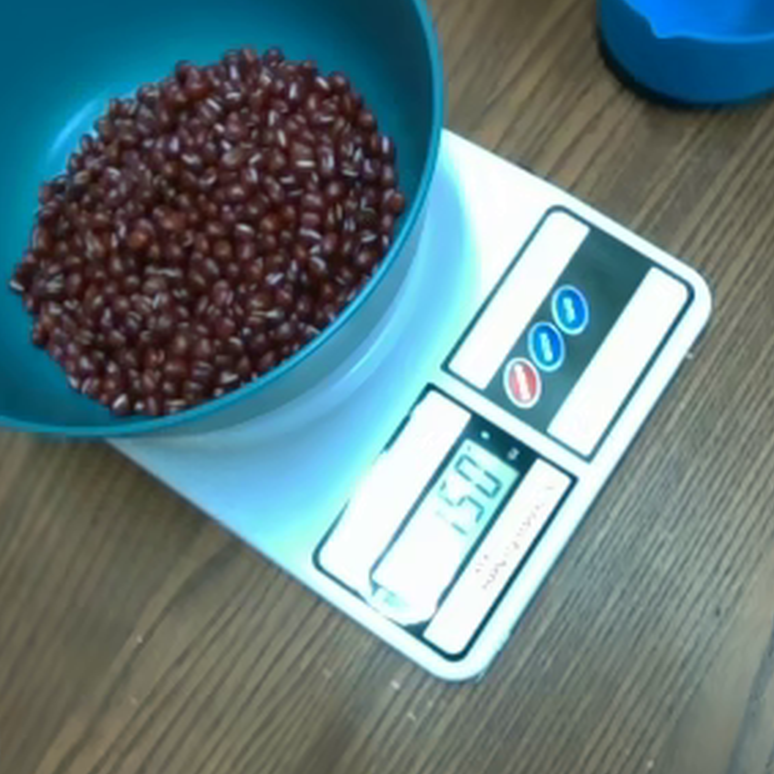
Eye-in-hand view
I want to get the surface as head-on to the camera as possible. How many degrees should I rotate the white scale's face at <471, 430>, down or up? turn it down by 10 deg
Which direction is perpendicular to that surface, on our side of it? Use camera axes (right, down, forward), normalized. x=-0.11, y=-0.23, z=-0.97
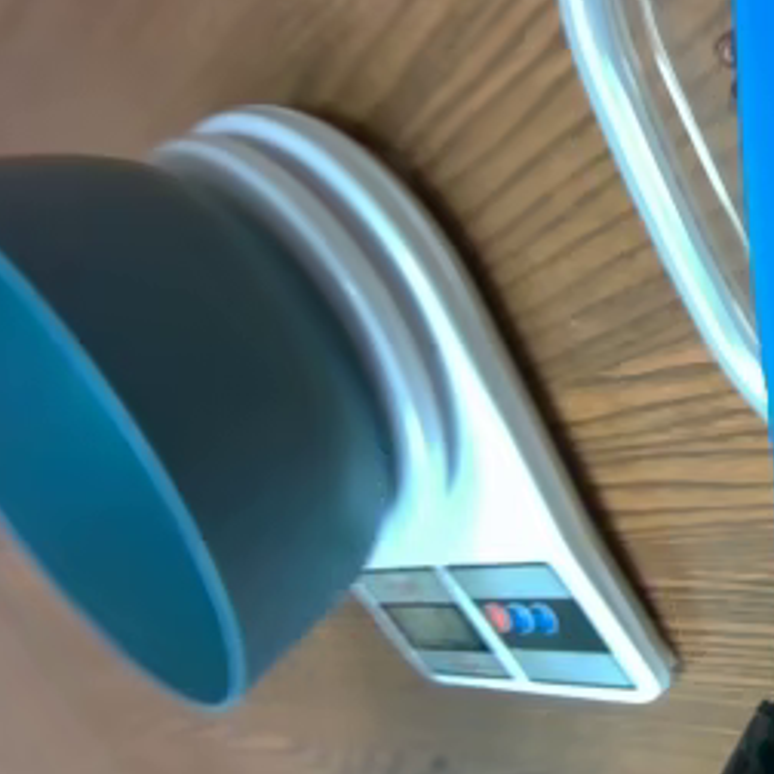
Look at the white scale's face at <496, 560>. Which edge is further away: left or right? left
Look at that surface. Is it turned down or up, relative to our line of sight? down
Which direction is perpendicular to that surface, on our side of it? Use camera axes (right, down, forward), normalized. x=-0.74, y=0.50, z=-0.46
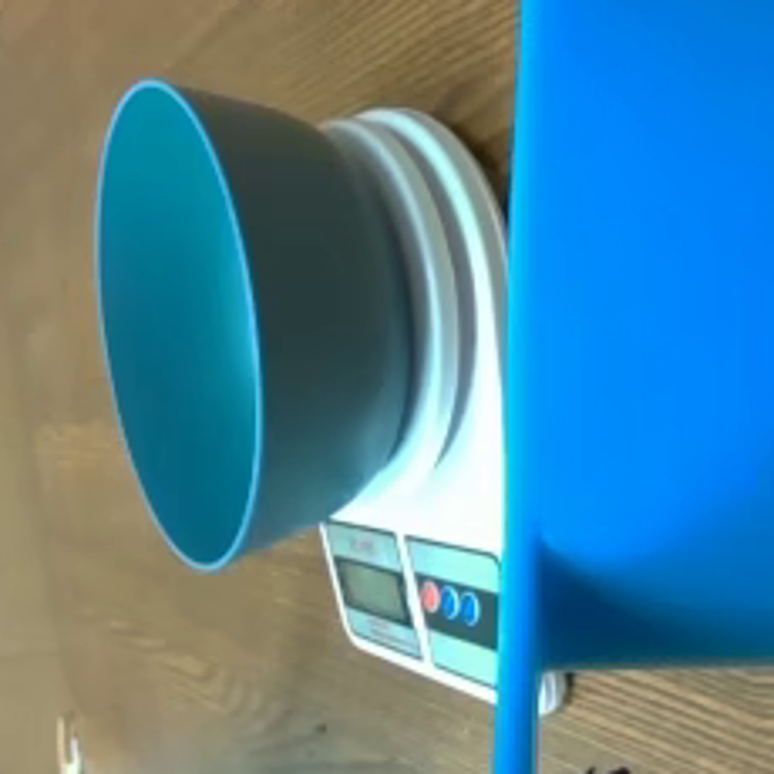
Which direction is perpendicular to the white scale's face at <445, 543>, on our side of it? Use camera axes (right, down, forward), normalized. x=-0.86, y=0.17, z=-0.47
